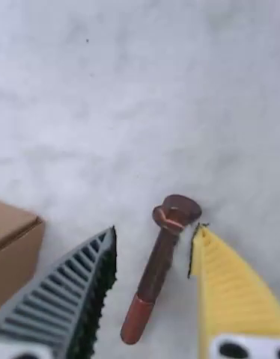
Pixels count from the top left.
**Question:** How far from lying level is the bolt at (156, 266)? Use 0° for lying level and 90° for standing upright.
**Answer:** 0°

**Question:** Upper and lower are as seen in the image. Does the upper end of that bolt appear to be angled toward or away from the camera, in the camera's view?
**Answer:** toward the camera

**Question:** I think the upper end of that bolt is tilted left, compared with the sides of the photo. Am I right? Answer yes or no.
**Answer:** no

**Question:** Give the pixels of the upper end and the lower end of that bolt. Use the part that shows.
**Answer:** (182, 195) and (127, 344)

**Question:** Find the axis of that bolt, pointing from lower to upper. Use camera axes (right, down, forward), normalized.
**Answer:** [0.30, -0.92, -0.27]

